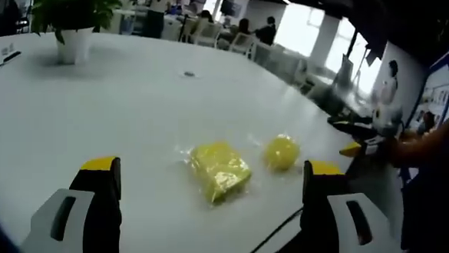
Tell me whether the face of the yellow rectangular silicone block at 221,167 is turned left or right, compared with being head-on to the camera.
Right
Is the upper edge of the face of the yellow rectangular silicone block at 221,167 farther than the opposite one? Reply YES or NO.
YES
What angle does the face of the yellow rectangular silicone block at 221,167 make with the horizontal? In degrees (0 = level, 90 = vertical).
1 degree
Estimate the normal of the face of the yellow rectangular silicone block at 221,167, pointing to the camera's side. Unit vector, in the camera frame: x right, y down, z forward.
[0.33, -0.74, -0.58]
